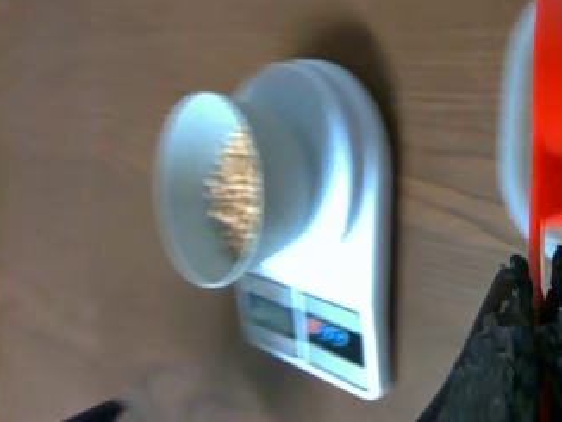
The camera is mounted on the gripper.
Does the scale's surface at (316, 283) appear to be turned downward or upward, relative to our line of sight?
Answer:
Downward.
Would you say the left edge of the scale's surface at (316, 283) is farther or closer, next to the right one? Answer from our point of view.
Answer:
Farther.
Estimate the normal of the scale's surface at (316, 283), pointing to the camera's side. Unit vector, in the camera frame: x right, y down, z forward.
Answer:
x=-0.83, y=0.24, z=-0.51
